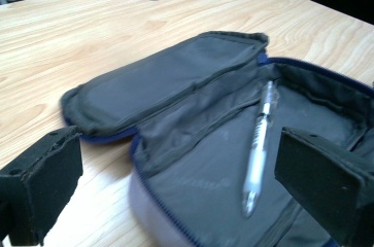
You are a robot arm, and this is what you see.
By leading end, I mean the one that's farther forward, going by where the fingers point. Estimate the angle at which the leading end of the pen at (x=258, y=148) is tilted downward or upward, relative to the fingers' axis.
35° up
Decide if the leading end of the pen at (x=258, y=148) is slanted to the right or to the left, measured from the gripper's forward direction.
right
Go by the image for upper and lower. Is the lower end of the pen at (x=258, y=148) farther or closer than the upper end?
closer
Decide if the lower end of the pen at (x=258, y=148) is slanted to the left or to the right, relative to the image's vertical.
left
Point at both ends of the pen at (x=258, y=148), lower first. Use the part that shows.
(x=245, y=216) and (x=271, y=81)
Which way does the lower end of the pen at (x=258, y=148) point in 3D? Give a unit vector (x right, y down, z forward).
x=-0.32, y=0.73, z=-0.60
